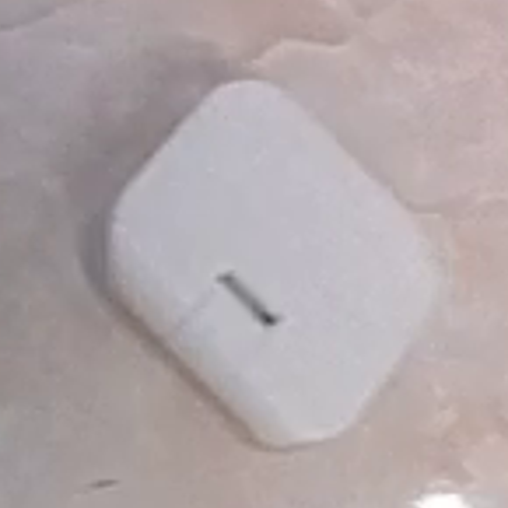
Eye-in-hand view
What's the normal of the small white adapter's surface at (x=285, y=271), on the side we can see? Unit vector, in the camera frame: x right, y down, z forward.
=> [0.44, -0.23, -0.87]
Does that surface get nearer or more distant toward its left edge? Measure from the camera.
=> nearer
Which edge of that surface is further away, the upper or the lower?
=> upper
